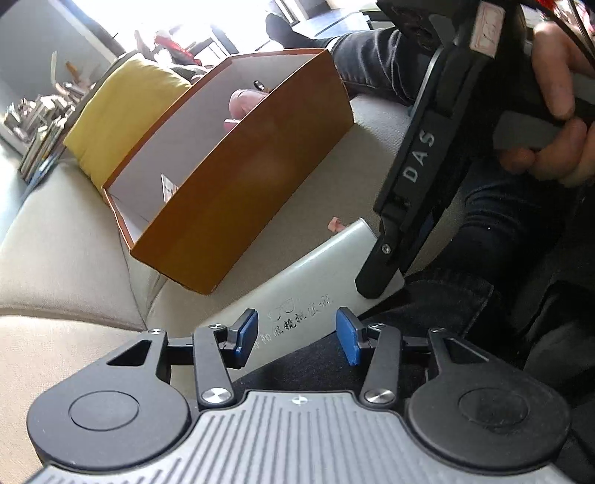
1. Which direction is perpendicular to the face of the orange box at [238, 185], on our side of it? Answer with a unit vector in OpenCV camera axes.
[0.63, 0.43, -0.65]
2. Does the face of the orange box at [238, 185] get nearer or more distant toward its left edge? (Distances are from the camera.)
Nearer.
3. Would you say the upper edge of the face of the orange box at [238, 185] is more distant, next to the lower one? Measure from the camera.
No.
